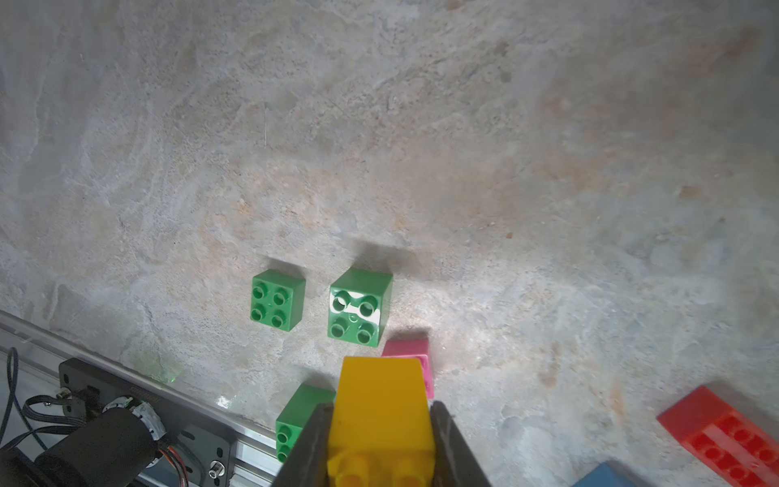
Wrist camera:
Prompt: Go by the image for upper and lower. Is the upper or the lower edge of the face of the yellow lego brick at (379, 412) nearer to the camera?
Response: Lower

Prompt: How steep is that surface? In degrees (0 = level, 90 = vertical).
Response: 80°

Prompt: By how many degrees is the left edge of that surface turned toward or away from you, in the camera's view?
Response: Toward by 2°

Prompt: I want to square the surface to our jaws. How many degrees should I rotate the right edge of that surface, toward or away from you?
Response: Turn it toward me by 1°

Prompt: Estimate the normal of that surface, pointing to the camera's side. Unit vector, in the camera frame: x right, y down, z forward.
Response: x=0.04, y=-0.93, z=-0.36

